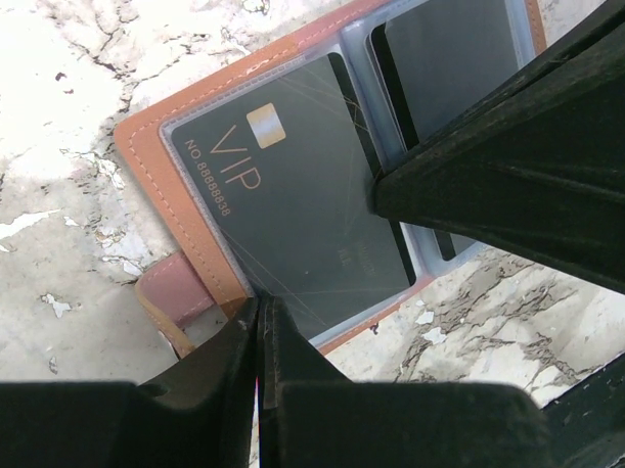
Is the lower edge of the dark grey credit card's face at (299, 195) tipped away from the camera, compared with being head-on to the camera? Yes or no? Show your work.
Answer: Normal (right, down, forward): [0.37, 0.22, -0.90]
Result: yes
